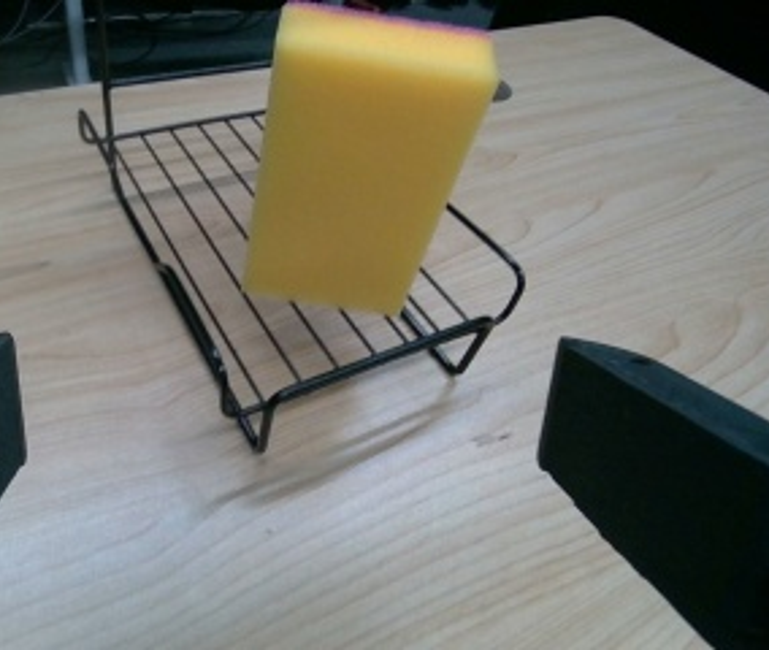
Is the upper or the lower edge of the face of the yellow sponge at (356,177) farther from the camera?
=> Lower.
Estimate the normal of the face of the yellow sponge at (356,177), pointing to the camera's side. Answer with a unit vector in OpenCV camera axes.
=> [0.04, 0.72, -0.69]
